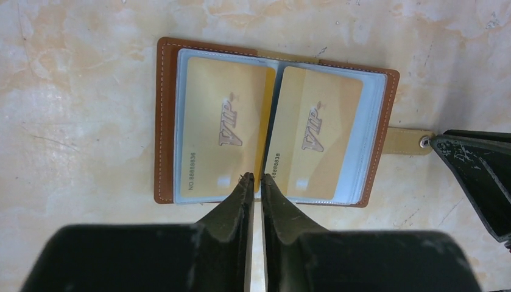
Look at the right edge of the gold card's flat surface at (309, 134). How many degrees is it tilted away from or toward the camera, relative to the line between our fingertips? Away from the camera by 13 deg
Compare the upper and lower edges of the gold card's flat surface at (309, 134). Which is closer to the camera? The upper edge
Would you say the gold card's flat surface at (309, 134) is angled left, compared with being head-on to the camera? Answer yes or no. No
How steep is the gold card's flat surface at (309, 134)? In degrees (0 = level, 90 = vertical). 1 deg
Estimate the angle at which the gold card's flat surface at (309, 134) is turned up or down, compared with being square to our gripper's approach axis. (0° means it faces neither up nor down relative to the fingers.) Up by 32 deg
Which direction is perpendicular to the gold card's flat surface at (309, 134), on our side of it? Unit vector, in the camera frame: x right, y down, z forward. x=0.22, y=0.29, z=-0.93
